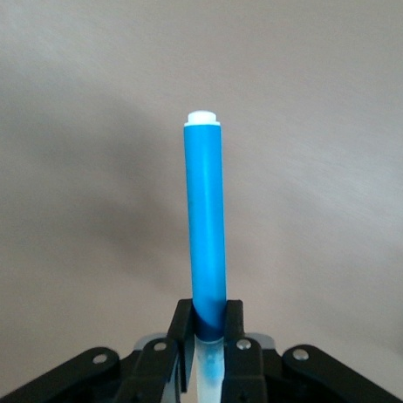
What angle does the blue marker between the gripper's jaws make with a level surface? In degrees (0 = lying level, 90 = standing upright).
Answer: 3°
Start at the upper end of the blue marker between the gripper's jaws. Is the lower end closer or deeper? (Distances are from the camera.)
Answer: deeper
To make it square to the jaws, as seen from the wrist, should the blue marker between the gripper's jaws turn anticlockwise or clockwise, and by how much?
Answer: 0°
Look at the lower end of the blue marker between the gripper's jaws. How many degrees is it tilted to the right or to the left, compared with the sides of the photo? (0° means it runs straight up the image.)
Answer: right by 2°
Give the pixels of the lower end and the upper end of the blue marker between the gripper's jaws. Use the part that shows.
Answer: (212, 402) and (202, 111)
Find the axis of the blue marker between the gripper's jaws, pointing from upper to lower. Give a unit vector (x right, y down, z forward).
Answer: [0.04, 0.98, 0.20]
